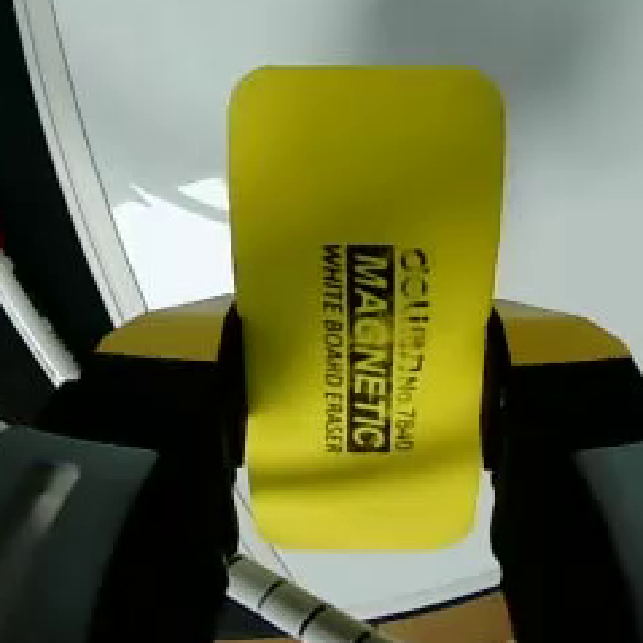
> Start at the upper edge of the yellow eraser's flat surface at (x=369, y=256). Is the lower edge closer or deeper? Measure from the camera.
deeper
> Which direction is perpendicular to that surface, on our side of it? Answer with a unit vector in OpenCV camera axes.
[0.02, 0.31, -0.95]
